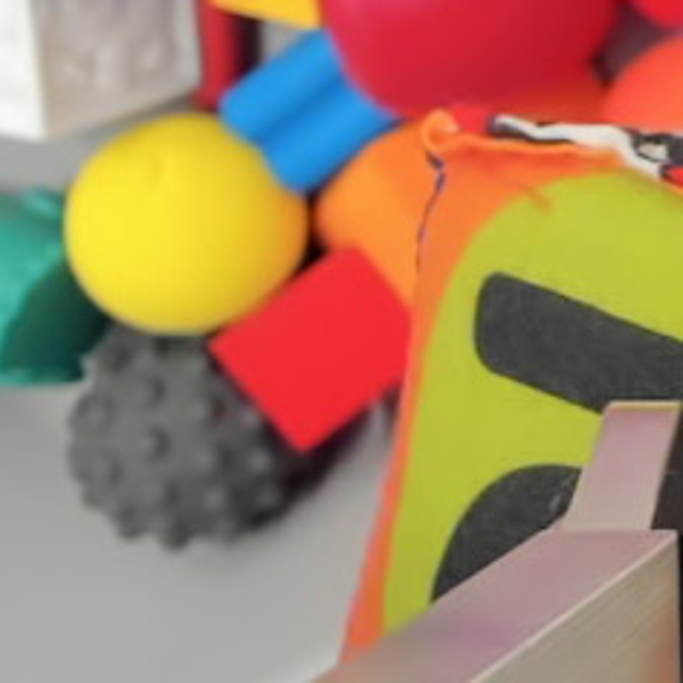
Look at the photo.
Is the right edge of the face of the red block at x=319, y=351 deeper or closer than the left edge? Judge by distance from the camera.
closer

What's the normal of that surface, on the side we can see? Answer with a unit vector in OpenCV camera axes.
[-0.18, 0.14, -0.97]

